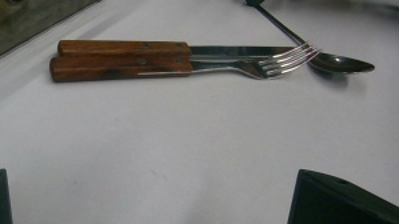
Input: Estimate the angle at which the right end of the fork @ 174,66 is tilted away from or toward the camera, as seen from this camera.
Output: Away from the camera by 31 degrees.
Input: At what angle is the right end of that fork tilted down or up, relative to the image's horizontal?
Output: 0 degrees.
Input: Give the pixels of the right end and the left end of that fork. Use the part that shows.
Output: 316,66 and 49,67
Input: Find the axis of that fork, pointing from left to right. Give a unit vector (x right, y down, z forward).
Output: (0.86, -0.03, 0.51)
